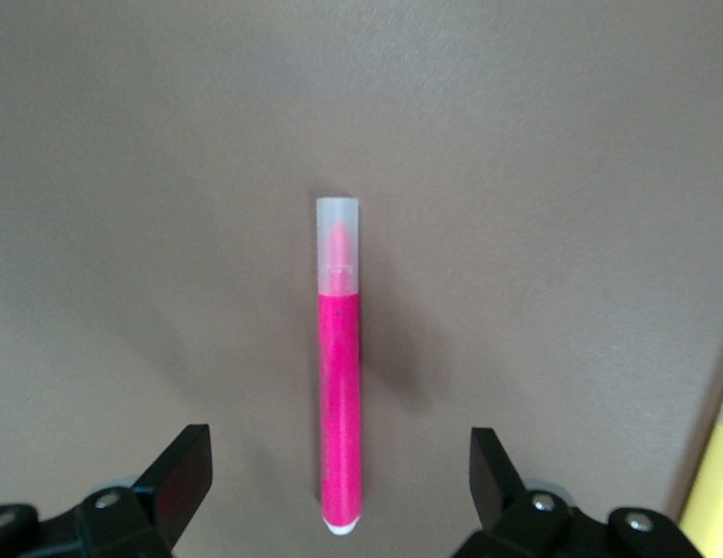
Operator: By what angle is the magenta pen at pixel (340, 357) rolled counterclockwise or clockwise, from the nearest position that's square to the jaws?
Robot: 0 degrees
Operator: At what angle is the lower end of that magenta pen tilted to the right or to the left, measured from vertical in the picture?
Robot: 1 degree to the right
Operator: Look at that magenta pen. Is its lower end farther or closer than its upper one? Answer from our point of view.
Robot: farther
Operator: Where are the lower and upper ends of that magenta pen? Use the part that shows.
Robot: (343, 534) and (337, 198)
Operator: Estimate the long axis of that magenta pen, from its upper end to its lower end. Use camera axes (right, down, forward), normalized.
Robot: (0.01, 0.99, 0.11)
